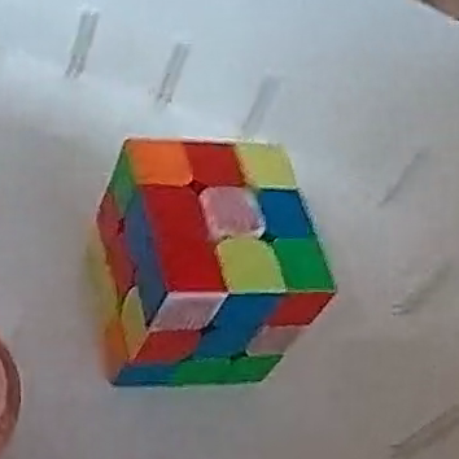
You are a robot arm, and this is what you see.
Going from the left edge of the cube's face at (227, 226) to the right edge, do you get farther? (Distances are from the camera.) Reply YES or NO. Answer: YES
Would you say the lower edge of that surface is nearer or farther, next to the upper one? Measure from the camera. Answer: nearer
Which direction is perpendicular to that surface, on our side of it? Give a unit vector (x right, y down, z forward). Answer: (0.35, -0.60, -0.72)
